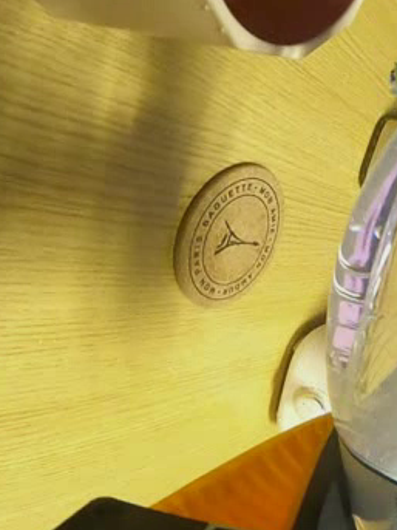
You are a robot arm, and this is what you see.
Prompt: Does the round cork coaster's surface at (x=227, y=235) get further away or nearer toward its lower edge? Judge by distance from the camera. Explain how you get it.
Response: Normal (right, down, forward): (0.69, 0.16, -0.71)
Result: Further away

